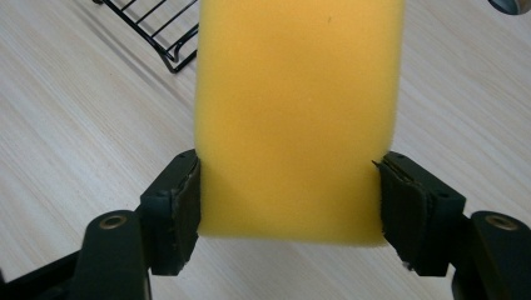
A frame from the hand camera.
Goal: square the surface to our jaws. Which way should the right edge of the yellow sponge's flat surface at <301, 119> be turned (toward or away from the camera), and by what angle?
Turn it away from the camera by 3 deg.
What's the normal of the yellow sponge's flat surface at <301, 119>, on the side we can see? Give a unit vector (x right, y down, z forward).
(-0.04, 0.09, -1.00)
